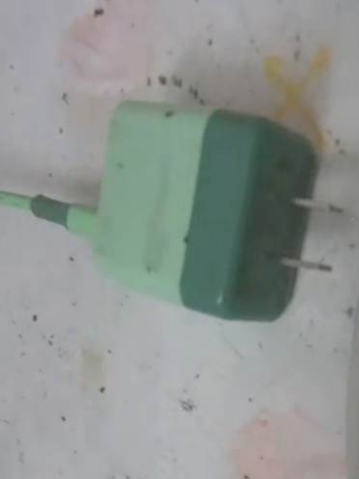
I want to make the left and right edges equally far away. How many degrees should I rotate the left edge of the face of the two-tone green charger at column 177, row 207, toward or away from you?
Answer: Turn it 42 degrees toward me
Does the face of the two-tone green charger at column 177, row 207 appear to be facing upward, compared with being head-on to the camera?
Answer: Yes
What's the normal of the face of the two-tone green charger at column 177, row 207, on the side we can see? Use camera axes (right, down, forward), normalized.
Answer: (-0.66, -0.10, -0.74)
